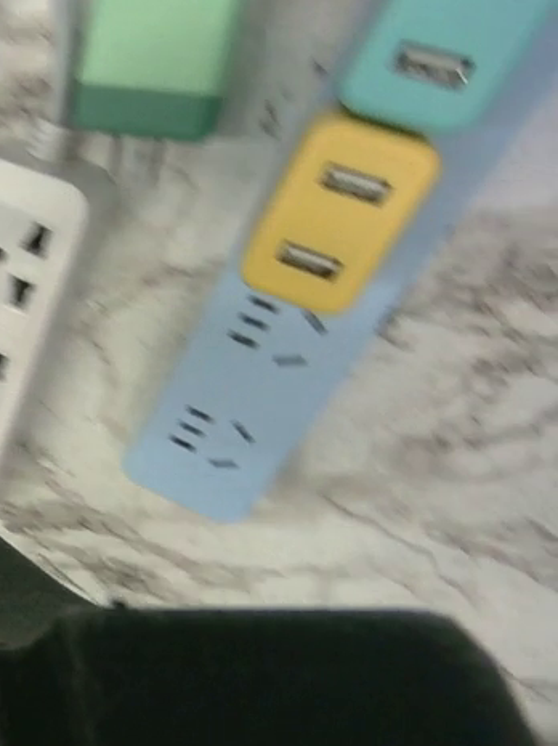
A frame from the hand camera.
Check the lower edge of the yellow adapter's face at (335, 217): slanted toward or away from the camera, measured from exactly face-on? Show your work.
Normal (right, down, forward): [-0.08, 0.36, -0.93]
Result: Away from the camera

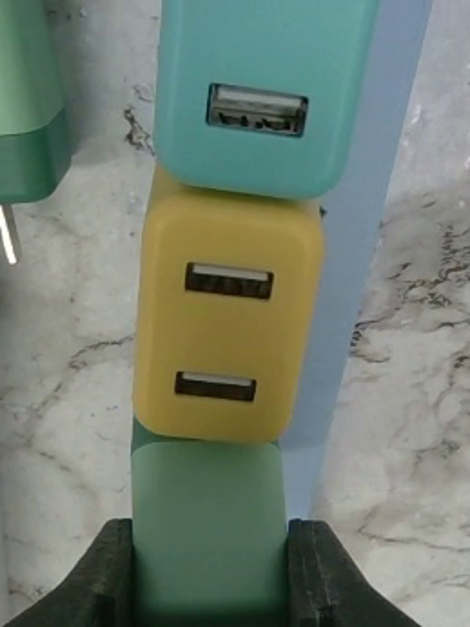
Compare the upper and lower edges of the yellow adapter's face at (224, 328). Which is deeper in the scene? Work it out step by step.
Normal (right, down, forward): [-0.02, 0.45, -0.89]
Result: The lower edge

